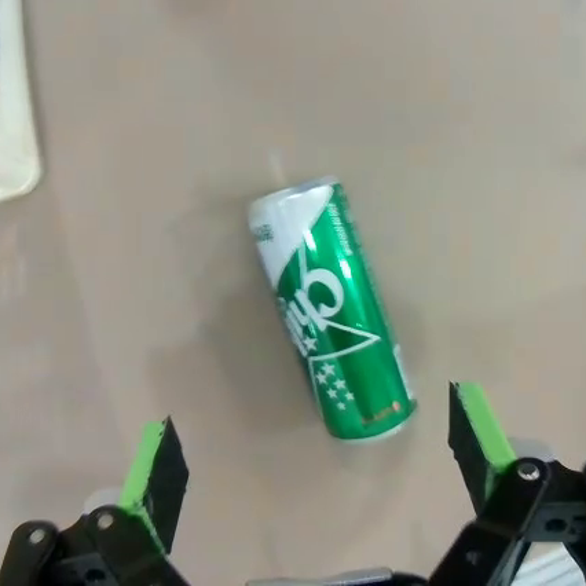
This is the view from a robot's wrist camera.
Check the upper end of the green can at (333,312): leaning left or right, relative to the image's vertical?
Left.

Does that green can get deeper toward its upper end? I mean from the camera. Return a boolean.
False

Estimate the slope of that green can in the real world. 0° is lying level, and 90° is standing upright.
2 degrees.

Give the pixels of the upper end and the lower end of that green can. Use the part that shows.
(290,187) and (376,438)

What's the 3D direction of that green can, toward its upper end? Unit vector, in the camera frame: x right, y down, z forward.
x=-0.33, y=-0.93, z=-0.15

